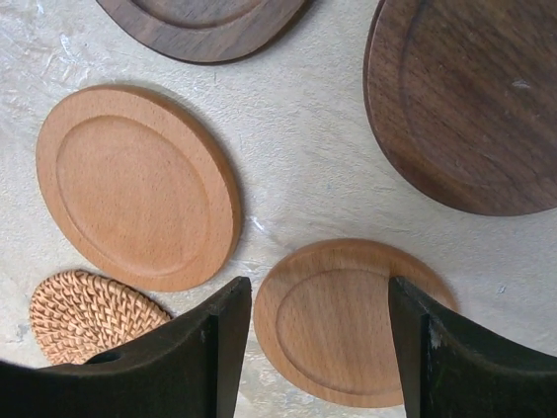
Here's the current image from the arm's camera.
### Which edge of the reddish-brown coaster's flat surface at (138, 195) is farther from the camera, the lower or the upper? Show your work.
Normal (right, down, forward): (-0.31, 0.39, -0.87)
Result: lower

